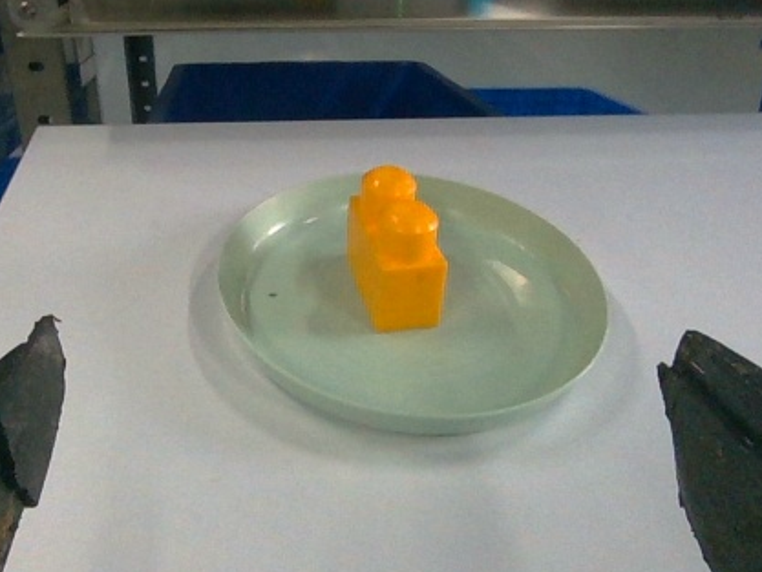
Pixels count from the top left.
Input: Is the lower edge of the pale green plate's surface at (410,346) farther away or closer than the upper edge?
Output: closer
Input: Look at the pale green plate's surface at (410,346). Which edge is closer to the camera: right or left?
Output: left
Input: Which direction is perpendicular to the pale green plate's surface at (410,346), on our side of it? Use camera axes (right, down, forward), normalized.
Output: x=0.08, y=-0.76, z=-0.64
